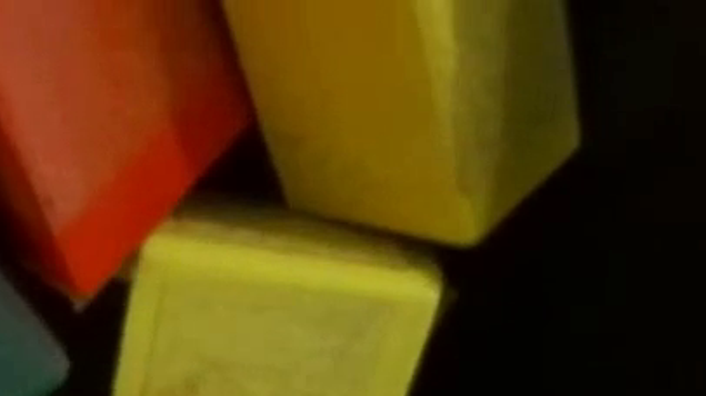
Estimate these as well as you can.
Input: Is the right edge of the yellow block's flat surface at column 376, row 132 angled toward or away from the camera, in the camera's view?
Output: toward
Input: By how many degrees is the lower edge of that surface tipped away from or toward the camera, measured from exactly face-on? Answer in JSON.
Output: {"direction": "away", "degrees": 33}
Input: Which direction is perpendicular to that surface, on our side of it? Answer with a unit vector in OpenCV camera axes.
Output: [-0.35, 0.55, -0.76]
